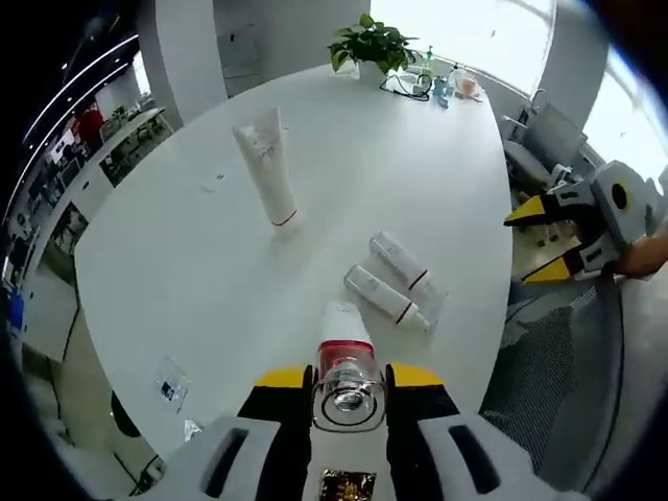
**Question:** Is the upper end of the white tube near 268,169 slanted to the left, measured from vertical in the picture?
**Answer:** yes

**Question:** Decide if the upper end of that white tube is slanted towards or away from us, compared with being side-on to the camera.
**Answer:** towards us

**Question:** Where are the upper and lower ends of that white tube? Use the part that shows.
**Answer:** 253,114 and 285,224

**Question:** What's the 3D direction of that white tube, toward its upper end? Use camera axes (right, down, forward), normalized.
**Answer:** [-0.06, -0.58, -0.82]

